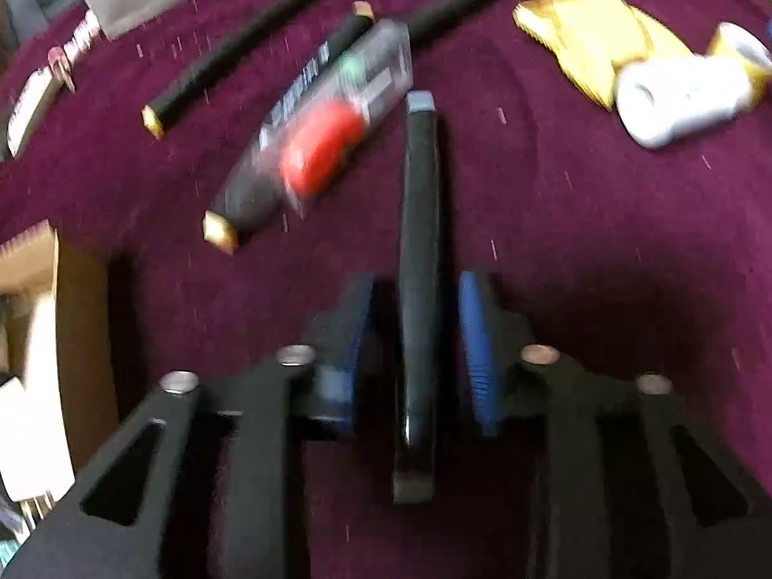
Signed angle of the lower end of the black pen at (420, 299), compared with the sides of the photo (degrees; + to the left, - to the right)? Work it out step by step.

Ends: lower (416, 504); upper (423, 90)
Result: 1

